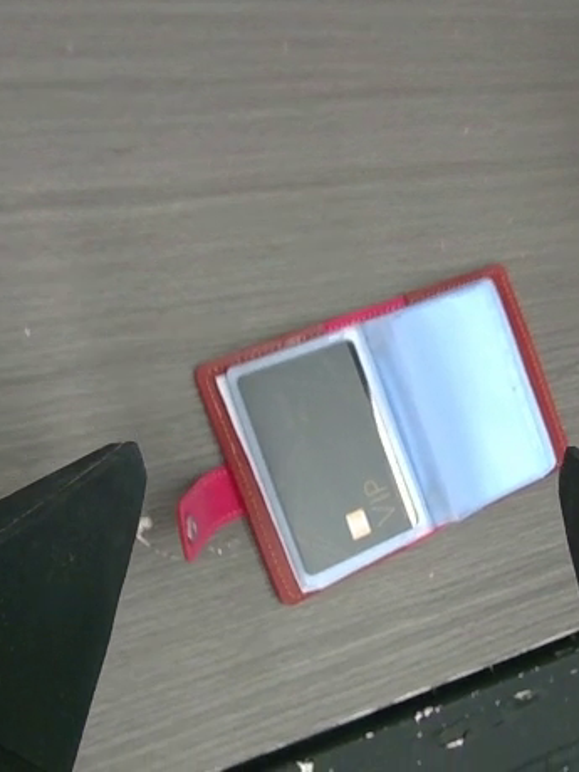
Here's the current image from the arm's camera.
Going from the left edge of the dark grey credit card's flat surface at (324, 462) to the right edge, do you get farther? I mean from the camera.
Yes
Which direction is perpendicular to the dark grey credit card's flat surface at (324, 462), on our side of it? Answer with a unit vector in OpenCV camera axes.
(0.27, -0.11, -0.96)
